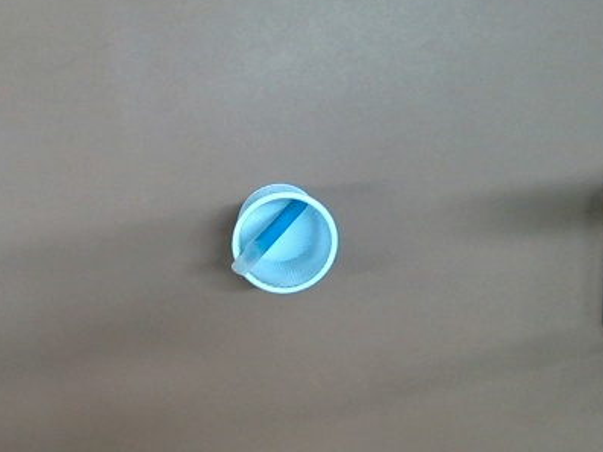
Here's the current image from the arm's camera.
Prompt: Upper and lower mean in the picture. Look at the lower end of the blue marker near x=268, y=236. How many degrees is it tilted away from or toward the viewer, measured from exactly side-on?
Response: 49 deg toward the viewer

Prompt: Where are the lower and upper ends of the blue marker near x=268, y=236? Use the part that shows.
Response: x=235, y=271 and x=302, y=200

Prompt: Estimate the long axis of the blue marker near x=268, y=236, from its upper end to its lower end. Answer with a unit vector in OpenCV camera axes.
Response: [-0.41, 0.47, -0.78]

